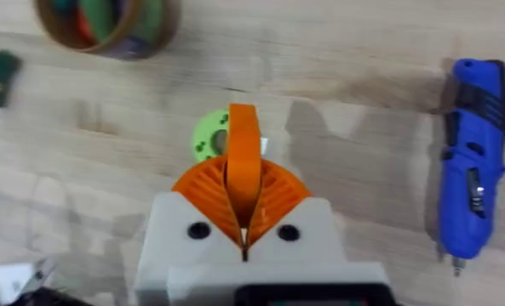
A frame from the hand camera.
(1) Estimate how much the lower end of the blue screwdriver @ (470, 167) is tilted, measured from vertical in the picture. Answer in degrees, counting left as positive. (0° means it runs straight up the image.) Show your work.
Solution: Ends: lower (460, 276); upper (480, 57)
Result: 5
